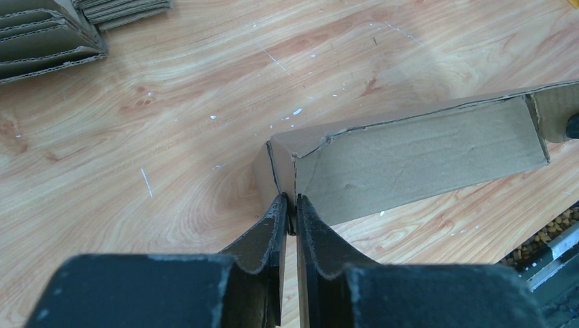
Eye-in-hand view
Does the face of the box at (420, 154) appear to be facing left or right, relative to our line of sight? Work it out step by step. Normal (right, down, forward): x=0.17, y=-0.09, z=-0.98
Result: right
